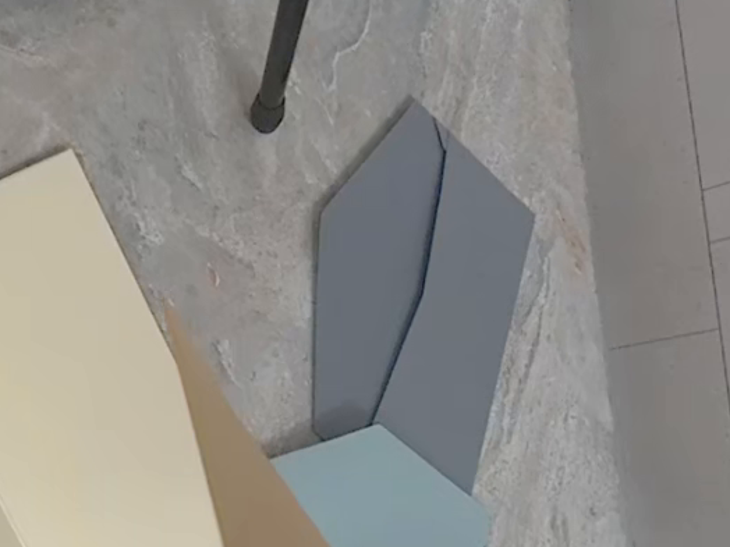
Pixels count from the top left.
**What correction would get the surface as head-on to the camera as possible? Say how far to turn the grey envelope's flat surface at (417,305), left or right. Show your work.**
Normal (right, down, forward): [0.66, -0.20, -0.72]
Result: turn it left by 45°

